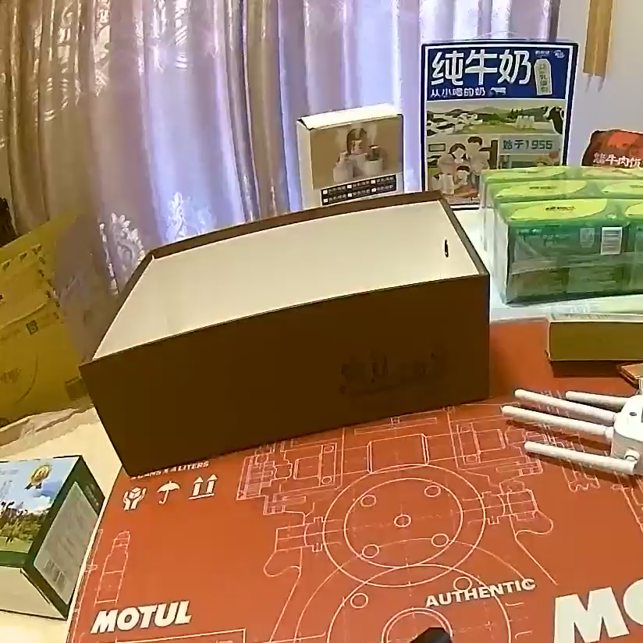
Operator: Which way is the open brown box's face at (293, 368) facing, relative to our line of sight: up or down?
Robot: Down.
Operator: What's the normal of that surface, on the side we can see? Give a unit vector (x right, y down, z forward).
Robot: (0.00, 0.46, -0.89)
